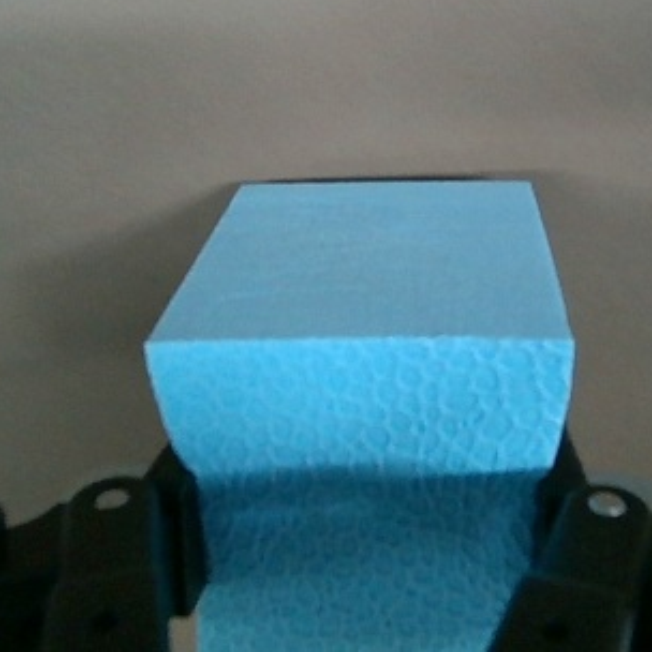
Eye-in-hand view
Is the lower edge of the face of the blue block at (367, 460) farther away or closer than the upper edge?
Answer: farther away
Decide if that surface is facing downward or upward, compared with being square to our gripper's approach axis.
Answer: downward
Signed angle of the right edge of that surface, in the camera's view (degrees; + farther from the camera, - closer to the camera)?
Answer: -3
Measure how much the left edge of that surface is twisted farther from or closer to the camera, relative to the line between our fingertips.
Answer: 1° closer to the camera
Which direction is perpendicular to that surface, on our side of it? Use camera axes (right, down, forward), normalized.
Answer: (-0.09, 0.53, -0.84)
